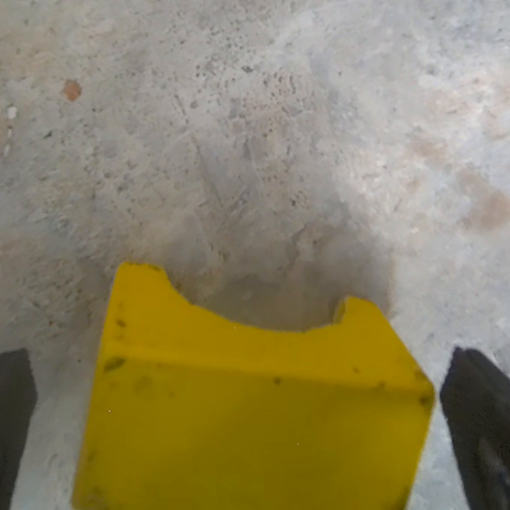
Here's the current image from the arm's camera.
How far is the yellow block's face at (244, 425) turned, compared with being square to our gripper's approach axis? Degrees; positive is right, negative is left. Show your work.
Normal (right, down, forward): [0.15, 0.43, -0.89]
Fingers: [-0.04, -0.69, 0.72]
Result: 7

